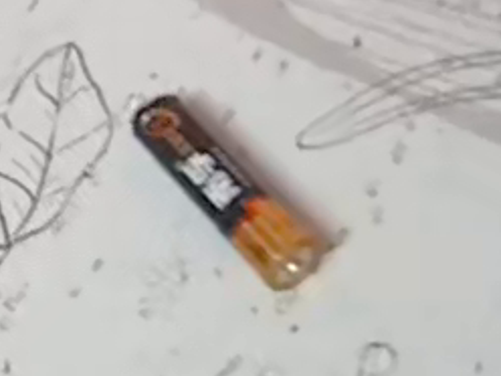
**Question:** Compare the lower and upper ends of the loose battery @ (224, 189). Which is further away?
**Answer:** upper

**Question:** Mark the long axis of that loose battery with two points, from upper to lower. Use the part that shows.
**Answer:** (143, 102) and (306, 277)

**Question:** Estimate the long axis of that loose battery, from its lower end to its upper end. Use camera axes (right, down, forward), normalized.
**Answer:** x=-0.59, y=-0.61, z=0.53

